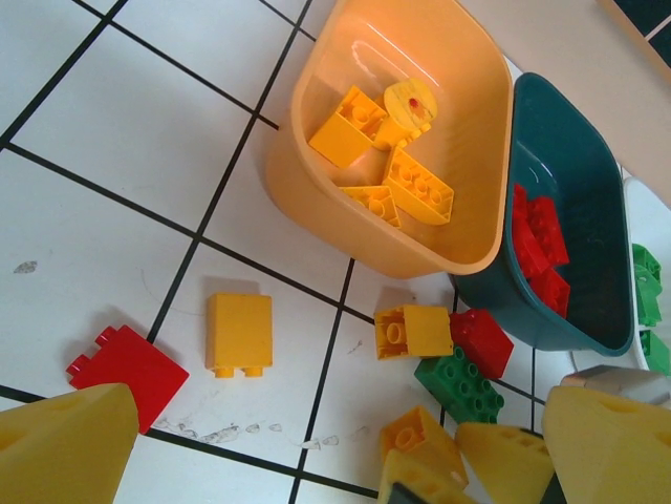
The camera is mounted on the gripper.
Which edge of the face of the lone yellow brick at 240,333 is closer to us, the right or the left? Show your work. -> Normal (right, down, forward): (0.51, -0.30, -0.80)
Result: Left.
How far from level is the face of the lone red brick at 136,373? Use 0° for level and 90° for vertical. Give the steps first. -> Normal (right, down, forward): (0.50, -0.30, -0.81)
Up: (0.52, -0.29, -0.80)
Result: 1 degree.
